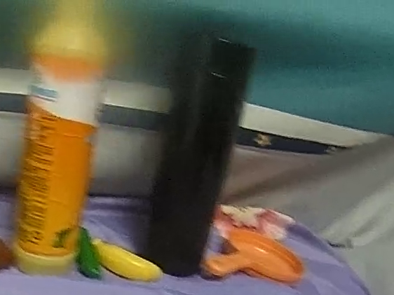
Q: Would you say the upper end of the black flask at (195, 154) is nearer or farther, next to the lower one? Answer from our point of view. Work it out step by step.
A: Ends: upper (218, 37); lower (166, 273)
Axis, lower to upper (right, down, forward): [0.25, -0.95, -0.19]
Result: Nearer
